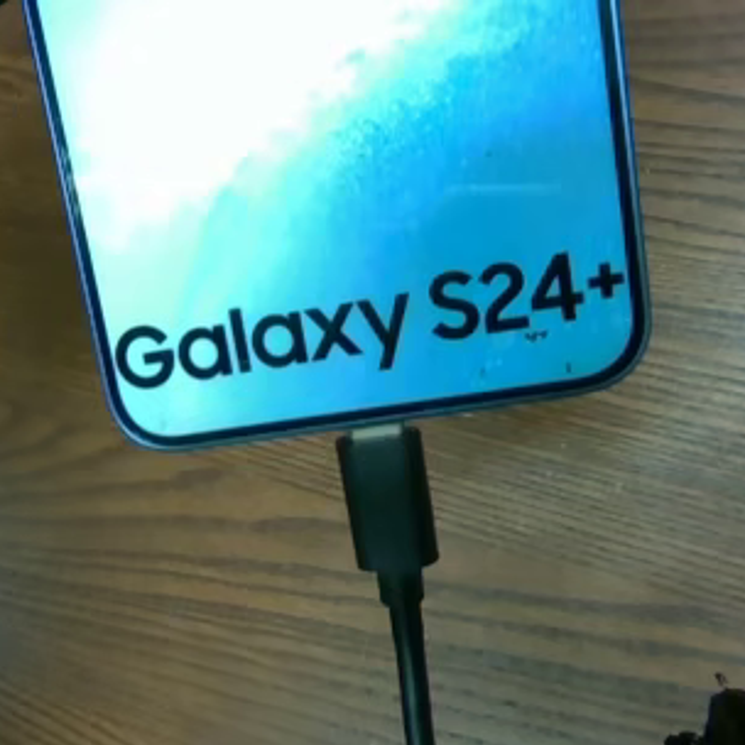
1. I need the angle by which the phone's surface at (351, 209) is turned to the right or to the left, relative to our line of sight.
6° to the left
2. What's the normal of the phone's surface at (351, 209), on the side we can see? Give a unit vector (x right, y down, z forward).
x=-0.09, y=0.12, z=-0.99
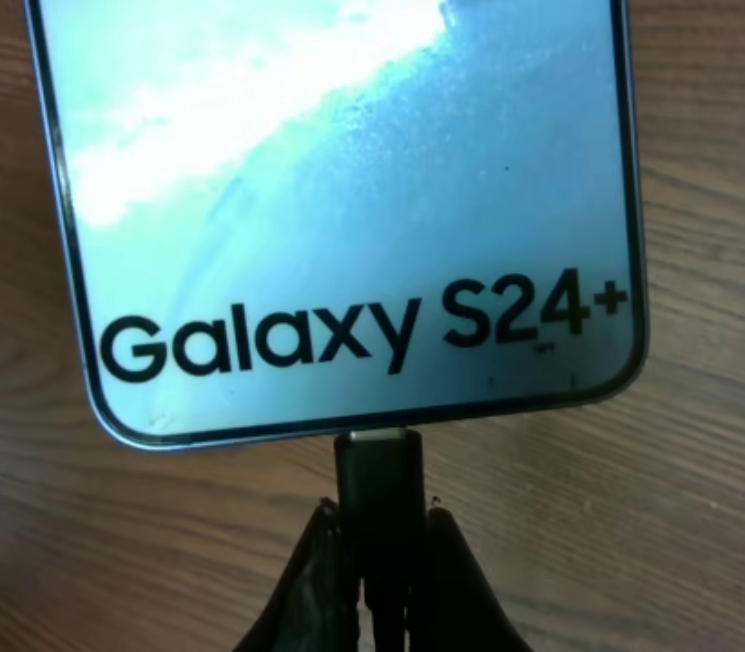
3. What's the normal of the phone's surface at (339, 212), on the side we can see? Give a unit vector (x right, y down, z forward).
x=-0.02, y=0.12, z=-0.99
